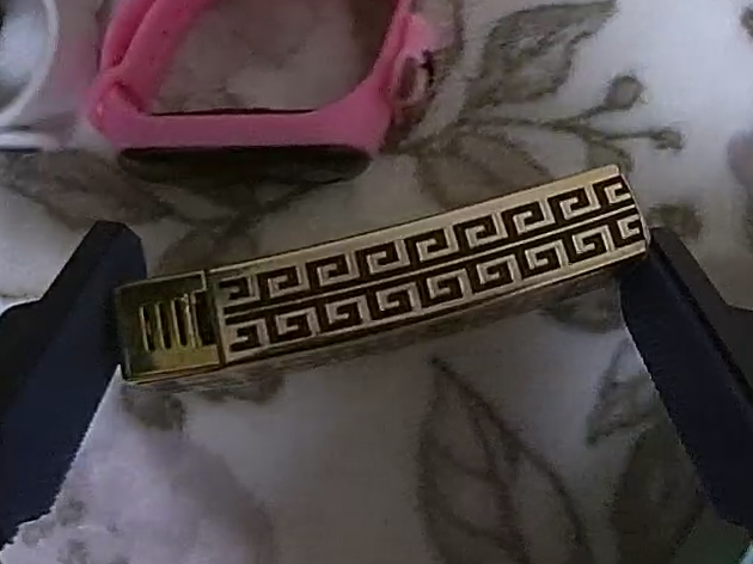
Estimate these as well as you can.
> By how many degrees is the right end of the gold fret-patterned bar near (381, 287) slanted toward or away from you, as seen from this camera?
Toward by 1°
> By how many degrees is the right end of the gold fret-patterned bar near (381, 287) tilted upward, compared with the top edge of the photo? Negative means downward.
14
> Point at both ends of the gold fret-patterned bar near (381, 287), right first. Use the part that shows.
(640, 209) and (117, 342)
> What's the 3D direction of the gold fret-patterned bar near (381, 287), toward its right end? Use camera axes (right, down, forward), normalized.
x=0.97, y=-0.25, z=-0.02
